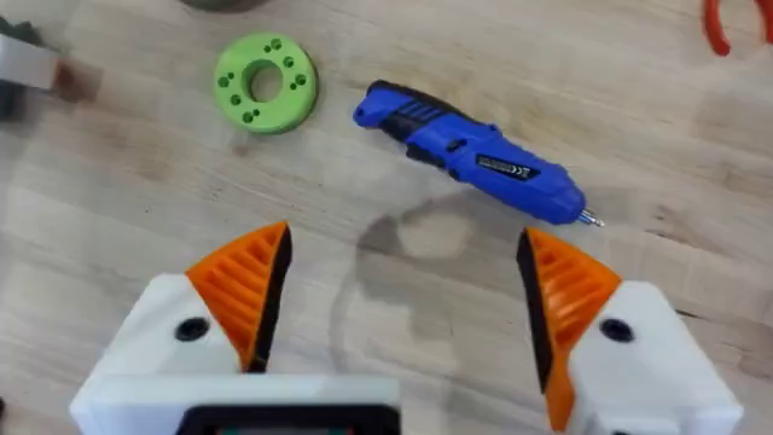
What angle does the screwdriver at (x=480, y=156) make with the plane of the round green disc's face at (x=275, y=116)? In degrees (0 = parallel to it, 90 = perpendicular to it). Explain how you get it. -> Ends: right (x=603, y=225); left (x=364, y=91)
Axis, left to right (right, down, forward): (0.86, 0.50, -0.11)
Other normal: (-0.07, 0.02, -1.00)
Result: 4°
